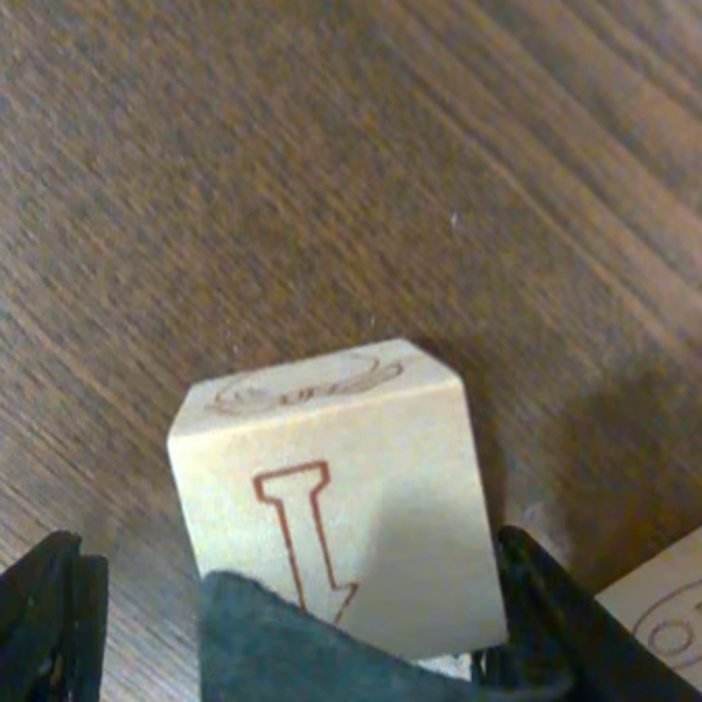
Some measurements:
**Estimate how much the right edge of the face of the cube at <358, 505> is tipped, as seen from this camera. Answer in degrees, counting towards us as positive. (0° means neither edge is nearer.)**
-7

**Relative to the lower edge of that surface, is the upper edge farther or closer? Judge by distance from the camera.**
Closer.

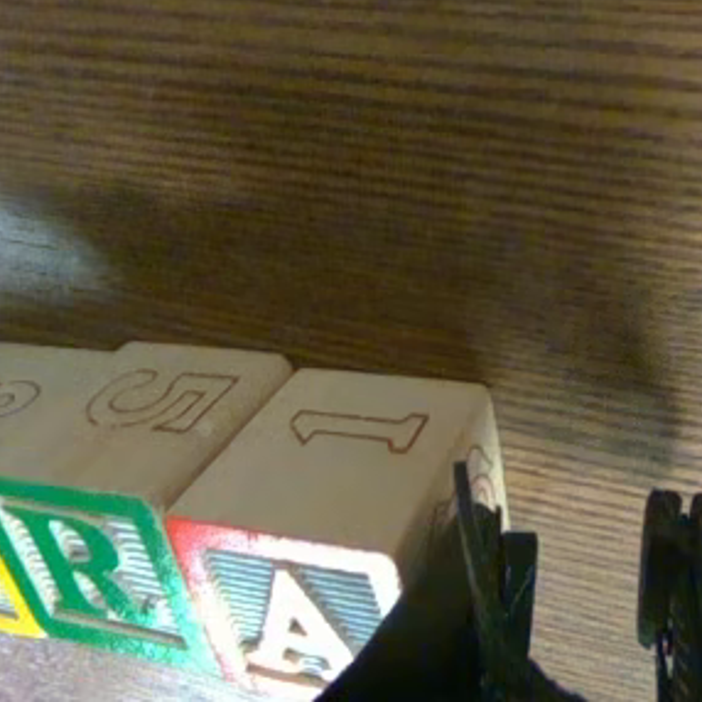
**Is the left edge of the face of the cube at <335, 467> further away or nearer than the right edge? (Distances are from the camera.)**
Further away.

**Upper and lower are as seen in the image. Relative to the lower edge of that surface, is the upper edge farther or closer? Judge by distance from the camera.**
Farther.

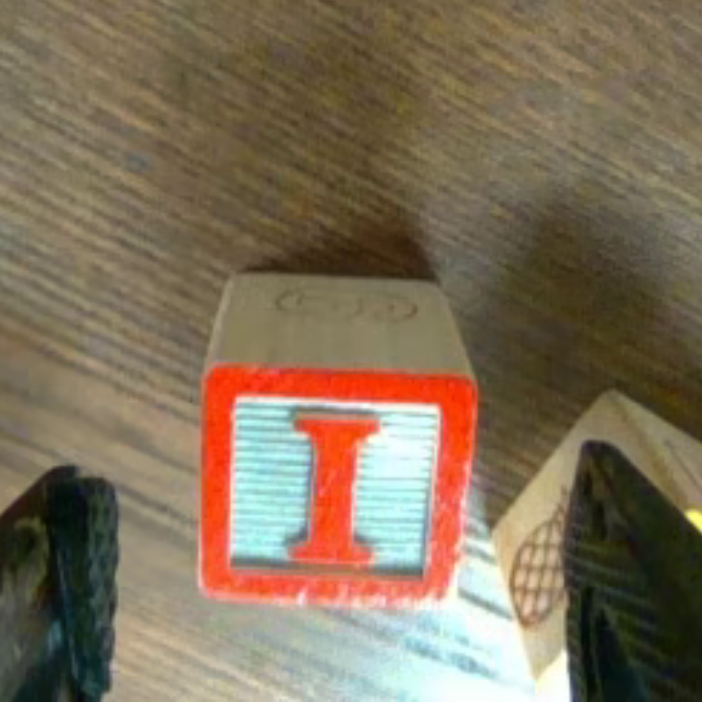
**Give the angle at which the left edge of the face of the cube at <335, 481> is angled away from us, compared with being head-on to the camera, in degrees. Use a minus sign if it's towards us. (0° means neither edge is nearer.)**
-1

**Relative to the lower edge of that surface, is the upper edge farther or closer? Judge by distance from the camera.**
Closer.

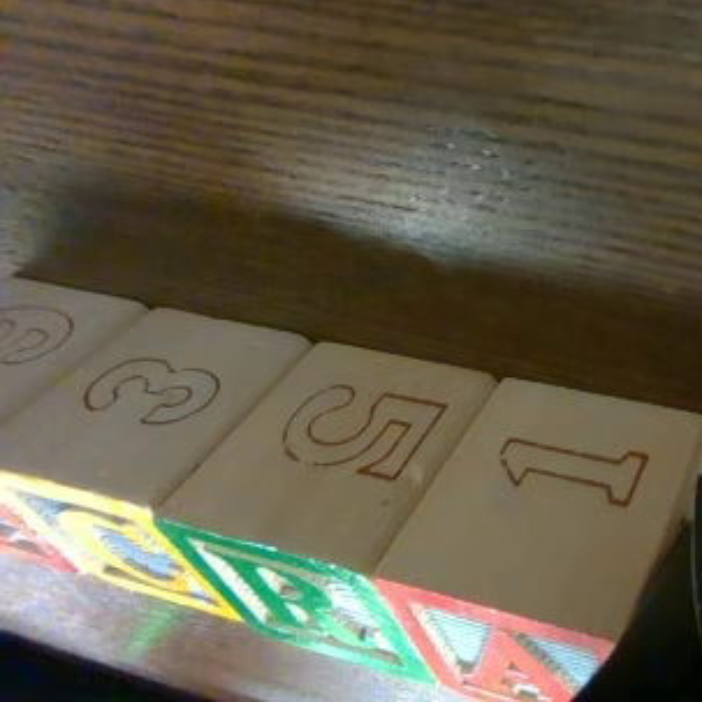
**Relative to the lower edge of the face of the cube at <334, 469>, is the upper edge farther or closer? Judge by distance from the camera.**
Farther.

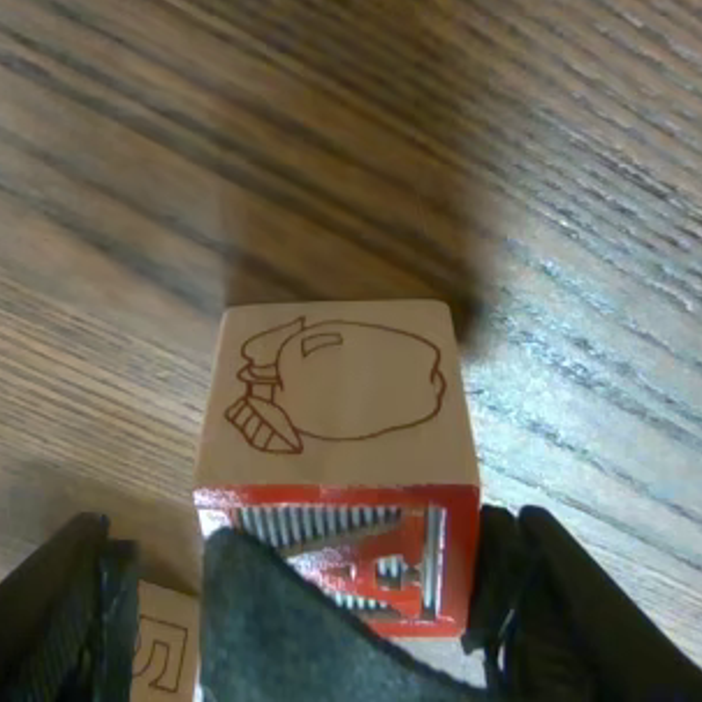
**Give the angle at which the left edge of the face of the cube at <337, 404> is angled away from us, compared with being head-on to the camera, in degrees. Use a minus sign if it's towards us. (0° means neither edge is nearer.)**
2

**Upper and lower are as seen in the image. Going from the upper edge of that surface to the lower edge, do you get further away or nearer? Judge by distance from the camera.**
Nearer.

